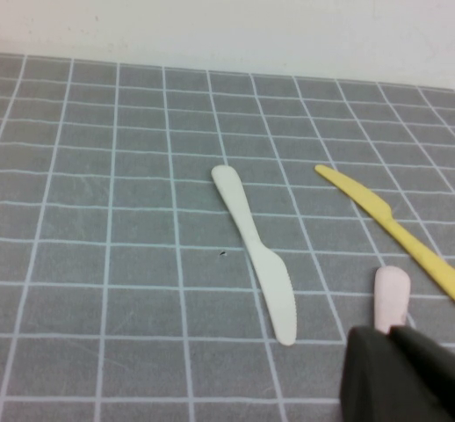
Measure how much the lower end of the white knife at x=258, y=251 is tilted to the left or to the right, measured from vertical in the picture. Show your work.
Ends: lower x=299, y=341; upper x=220, y=164
Result: 24° to the right

